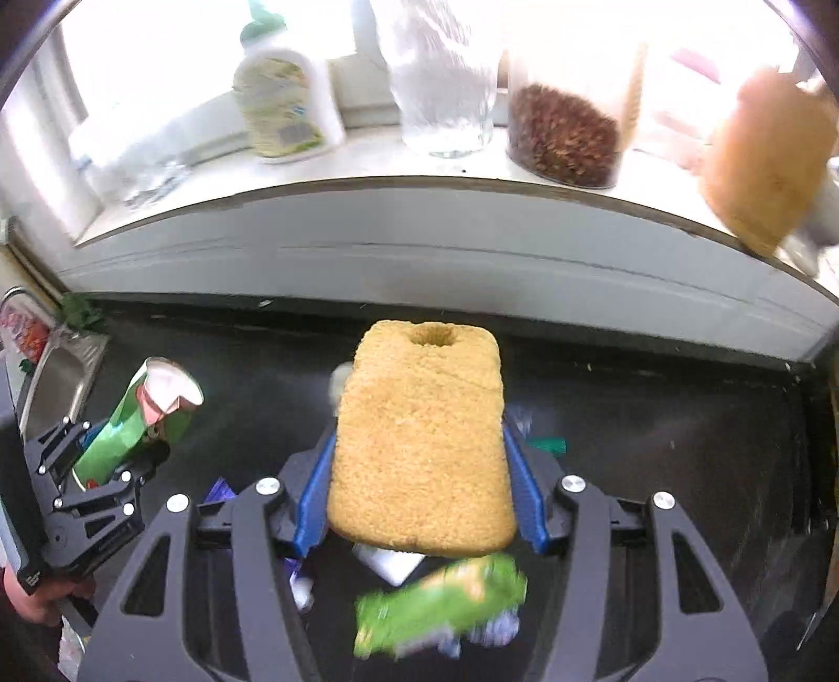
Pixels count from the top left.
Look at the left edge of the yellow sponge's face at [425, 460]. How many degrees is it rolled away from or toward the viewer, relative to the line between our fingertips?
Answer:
1 degree away
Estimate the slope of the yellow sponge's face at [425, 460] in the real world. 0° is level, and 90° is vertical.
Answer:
12 degrees
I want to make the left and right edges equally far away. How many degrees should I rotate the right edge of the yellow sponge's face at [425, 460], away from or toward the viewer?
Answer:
0 degrees
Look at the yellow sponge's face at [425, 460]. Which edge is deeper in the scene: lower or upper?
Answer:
upper
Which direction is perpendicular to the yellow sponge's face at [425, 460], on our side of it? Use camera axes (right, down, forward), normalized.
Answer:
x=-0.02, y=-0.67, z=-0.75
